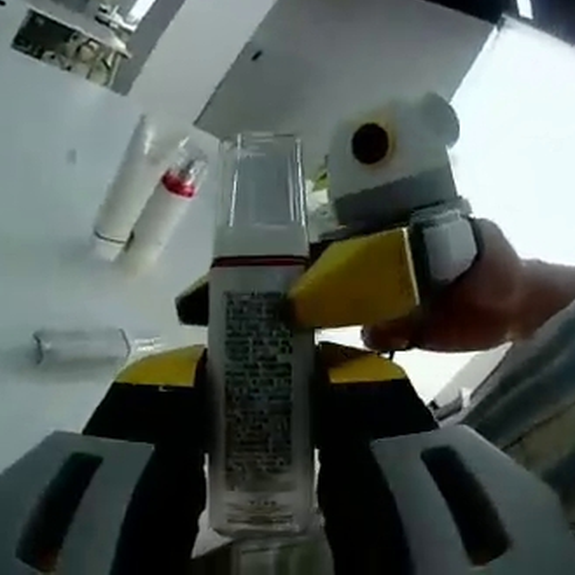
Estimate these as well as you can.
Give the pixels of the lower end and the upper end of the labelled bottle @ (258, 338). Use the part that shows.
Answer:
(257, 536) and (257, 133)
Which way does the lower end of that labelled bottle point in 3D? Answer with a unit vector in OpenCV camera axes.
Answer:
x=0.04, y=0.95, z=-0.31
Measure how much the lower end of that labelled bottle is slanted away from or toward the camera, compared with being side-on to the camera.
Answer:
14° toward
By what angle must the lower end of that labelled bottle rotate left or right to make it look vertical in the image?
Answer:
0°
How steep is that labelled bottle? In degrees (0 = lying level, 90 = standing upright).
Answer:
33°
